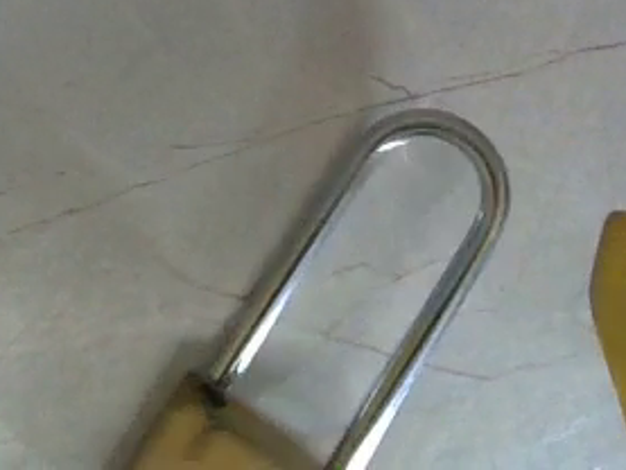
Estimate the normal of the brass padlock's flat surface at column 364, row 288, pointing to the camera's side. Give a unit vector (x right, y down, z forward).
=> (0.30, 0.41, -0.86)
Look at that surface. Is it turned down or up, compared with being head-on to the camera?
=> Down
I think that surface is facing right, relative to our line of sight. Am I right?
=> Yes
